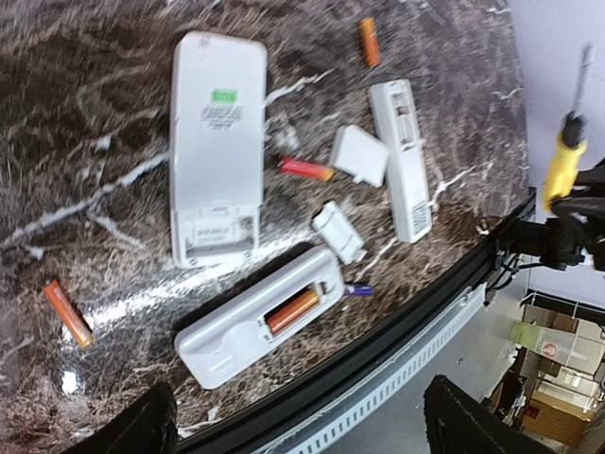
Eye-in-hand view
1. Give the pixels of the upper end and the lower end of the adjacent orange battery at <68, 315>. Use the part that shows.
<48, 284> and <90, 344>
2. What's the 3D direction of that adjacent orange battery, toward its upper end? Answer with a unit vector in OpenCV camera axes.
[-0.29, -0.87, -0.40]
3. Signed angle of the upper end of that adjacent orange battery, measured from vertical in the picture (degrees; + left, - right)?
35
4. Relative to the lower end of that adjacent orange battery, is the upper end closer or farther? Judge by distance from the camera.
closer
